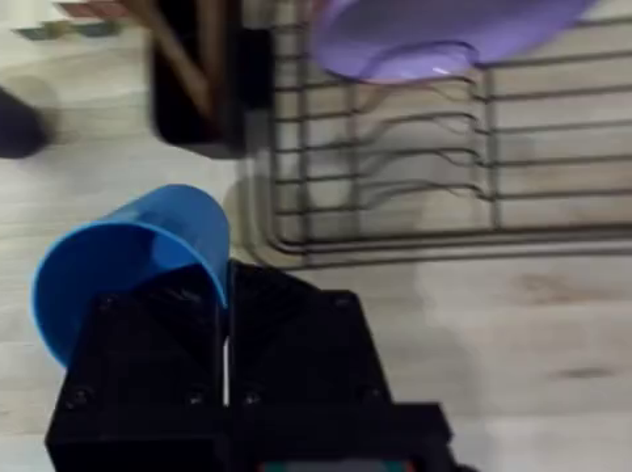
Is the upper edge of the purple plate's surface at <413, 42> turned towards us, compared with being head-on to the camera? Yep
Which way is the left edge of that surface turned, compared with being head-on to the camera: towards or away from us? Towards
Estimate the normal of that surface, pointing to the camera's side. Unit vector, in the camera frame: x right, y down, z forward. (0.08, 0.94, -0.32)
